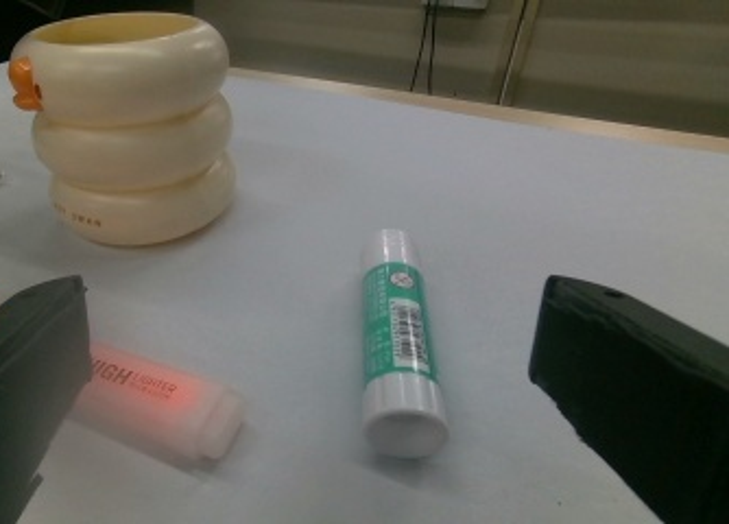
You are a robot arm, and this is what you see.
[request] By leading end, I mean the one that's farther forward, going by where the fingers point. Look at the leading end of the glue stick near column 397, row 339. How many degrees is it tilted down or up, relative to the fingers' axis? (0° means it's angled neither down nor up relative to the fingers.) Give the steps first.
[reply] Ends: upper column 387, row 229; lower column 408, row 457
Axis, lower to upper (right, down, forward): [-0.01, -0.61, 0.79]
Fingers: [-0.20, -0.31, 0.93]
Result: up by 20°
